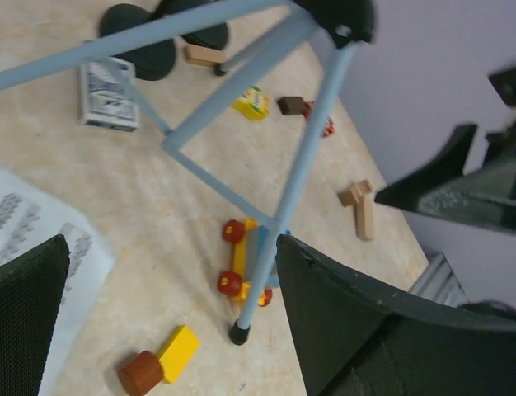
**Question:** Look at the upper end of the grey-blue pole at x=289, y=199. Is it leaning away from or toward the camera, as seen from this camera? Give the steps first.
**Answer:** Ends: upper x=346, y=42; lower x=235, y=343
Axis, lower to upper (right, down, forward): [0.26, -0.84, -0.48]
Result: Toward

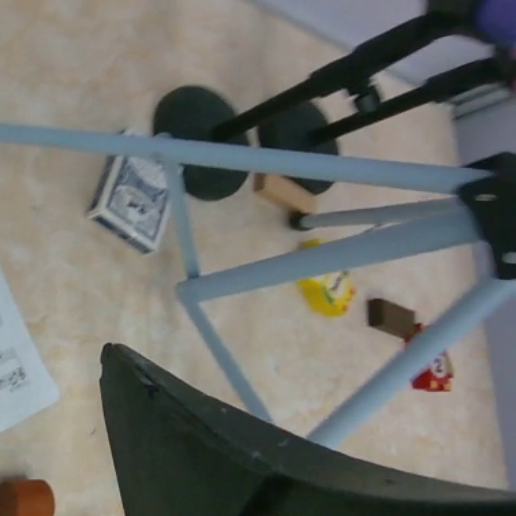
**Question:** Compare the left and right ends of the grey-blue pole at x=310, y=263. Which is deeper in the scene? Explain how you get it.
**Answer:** Ends: right x=473, y=224; left x=180, y=294
Axis, left to right (right, down, forward): [0.78, -0.23, -0.59]
Result: Left

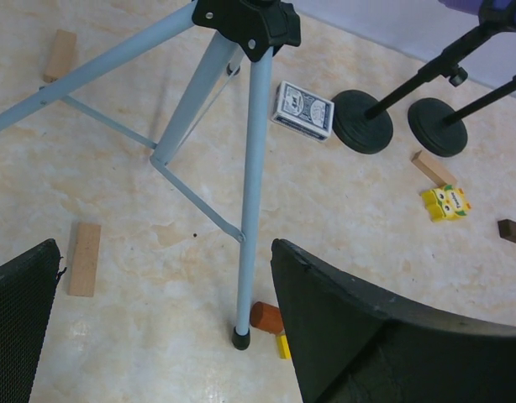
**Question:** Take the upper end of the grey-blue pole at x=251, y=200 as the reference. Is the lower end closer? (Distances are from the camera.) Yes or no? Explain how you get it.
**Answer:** Ends: lower x=240, y=348; upper x=262, y=49
Axis, upper to lower (right, down, forward): [-0.07, 0.83, 0.56]
Result: No

